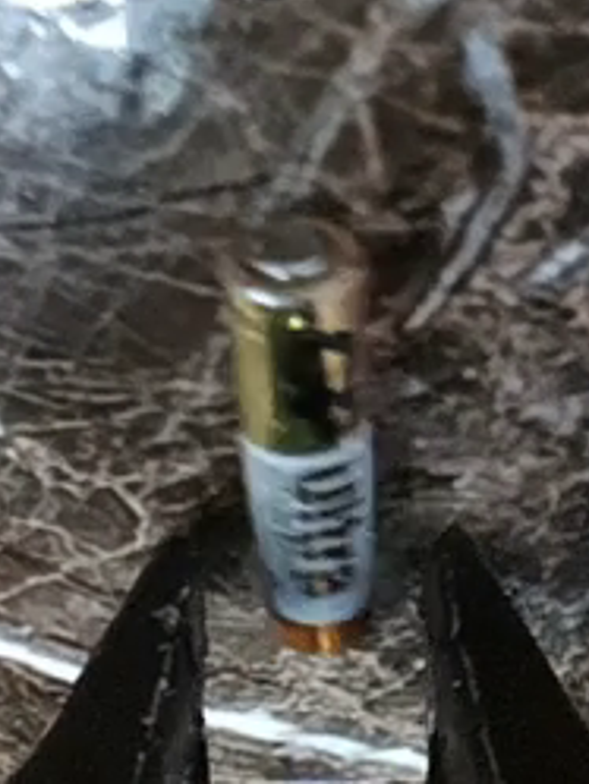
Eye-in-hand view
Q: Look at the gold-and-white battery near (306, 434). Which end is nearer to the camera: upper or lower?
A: upper
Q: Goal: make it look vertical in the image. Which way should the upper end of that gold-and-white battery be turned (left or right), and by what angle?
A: turn it right by 5 degrees
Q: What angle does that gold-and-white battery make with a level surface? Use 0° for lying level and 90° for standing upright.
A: 4 degrees
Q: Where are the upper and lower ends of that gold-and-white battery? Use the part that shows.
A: (289, 218) and (324, 651)
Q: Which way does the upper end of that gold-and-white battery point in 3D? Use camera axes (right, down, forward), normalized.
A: (-0.06, -0.79, -0.61)
